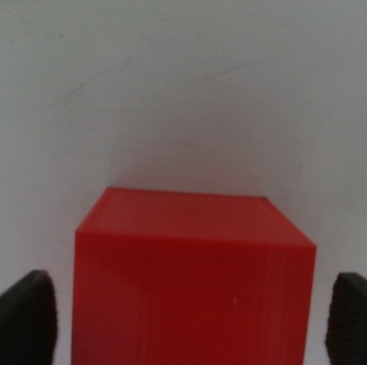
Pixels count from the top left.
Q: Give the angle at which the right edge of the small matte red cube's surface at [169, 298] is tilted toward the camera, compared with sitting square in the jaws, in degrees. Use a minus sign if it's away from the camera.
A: -2
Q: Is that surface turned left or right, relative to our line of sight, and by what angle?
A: Right by 2°
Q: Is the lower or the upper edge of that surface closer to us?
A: Upper
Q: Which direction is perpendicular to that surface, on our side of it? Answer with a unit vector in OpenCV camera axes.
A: [0.07, 0.15, -0.99]
